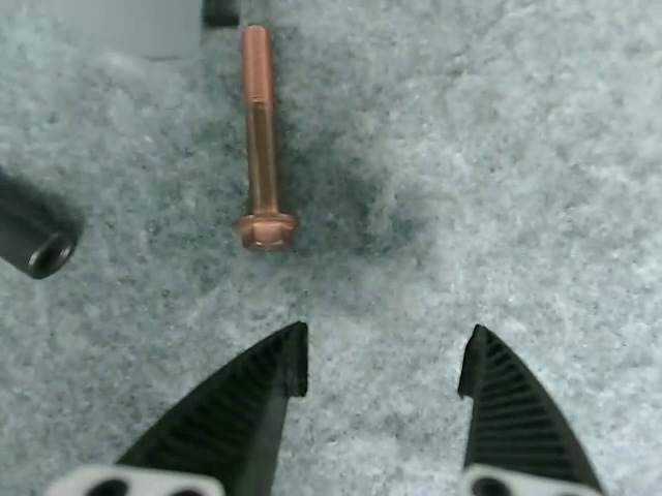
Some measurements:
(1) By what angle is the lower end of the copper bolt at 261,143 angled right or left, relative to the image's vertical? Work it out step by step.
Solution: Ends: lower 267,249; upper 255,25
Result: 3 degrees right
